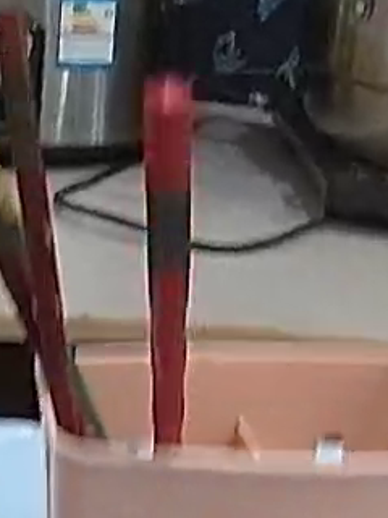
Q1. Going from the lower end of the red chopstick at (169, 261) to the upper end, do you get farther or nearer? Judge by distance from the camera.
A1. Nearer.

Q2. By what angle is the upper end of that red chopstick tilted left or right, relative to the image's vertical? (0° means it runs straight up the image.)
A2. 0°.

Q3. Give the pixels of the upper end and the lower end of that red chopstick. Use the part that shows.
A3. (167, 75) and (168, 449)

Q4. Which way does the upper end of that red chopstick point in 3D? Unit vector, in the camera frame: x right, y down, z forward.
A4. (0.02, -0.77, -0.63)

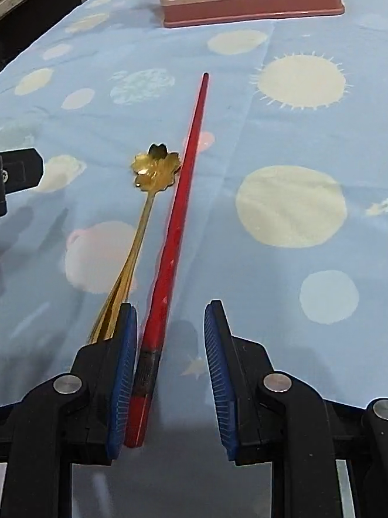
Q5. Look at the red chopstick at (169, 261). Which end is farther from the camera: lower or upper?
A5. The upper end.

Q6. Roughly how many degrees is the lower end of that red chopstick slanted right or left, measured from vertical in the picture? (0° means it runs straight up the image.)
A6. Left by 12°.

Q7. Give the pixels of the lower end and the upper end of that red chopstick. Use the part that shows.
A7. (130, 447) and (206, 73)

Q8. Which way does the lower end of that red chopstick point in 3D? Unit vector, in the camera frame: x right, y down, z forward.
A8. (-0.14, 0.85, -0.51)

